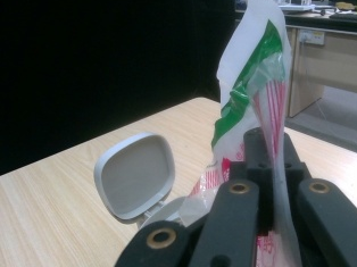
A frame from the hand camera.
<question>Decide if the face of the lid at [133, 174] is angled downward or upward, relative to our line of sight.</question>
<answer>down</answer>
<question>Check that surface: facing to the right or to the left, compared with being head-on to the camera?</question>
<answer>right</answer>
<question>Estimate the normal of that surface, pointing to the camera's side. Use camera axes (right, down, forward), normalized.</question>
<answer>[0.72, 0.28, -0.64]</answer>
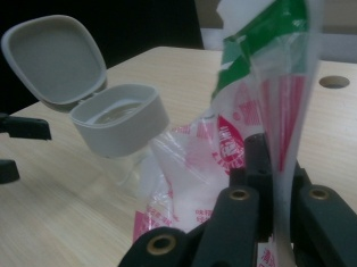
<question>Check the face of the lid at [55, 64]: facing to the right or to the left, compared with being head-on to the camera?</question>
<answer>right</answer>
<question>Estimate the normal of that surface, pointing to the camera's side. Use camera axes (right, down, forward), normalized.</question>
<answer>[0.78, 0.16, -0.60]</answer>
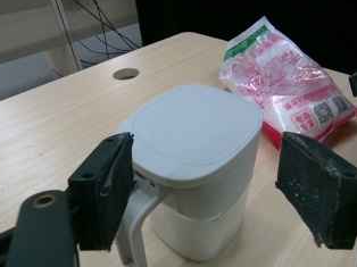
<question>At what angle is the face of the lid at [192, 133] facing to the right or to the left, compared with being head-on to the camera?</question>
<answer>left by 2 deg</answer>
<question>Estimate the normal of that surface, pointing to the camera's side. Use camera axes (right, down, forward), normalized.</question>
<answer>[-0.07, -0.75, -0.66]</answer>
